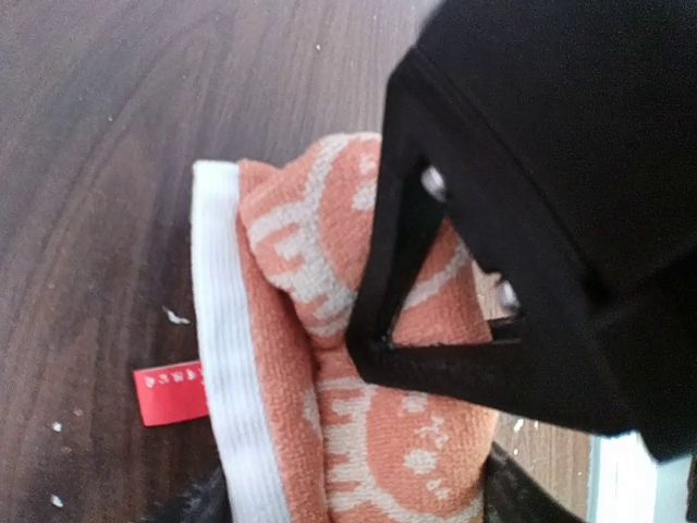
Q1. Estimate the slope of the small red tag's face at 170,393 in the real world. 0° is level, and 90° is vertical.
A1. 2°

